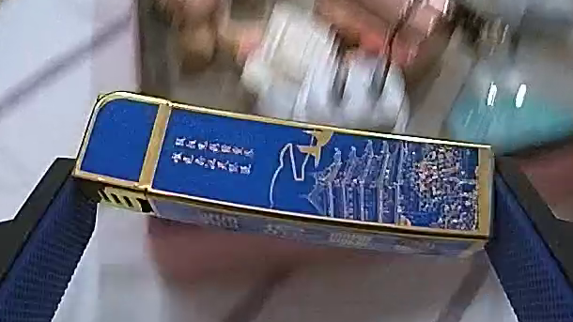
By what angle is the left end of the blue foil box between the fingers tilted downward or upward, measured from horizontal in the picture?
up by 10 degrees
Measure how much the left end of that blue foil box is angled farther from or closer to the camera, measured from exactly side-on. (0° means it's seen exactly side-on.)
closer by 1 degree
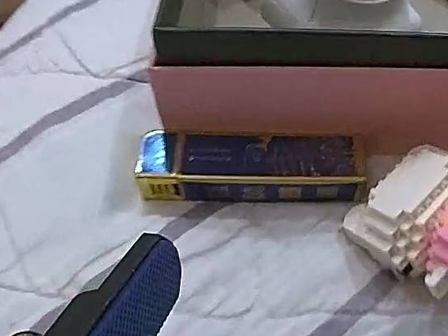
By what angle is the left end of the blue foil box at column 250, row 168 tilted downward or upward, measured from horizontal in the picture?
up by 1 degree
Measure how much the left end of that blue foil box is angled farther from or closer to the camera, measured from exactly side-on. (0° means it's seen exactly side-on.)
farther by 2 degrees
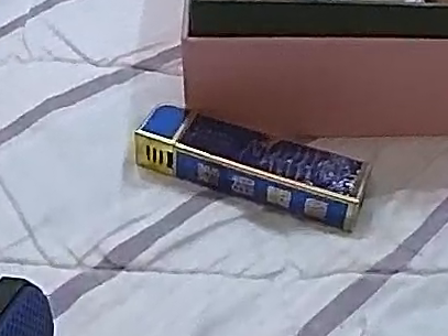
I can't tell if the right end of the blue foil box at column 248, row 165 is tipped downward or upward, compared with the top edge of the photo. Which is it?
down
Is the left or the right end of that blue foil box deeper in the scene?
left
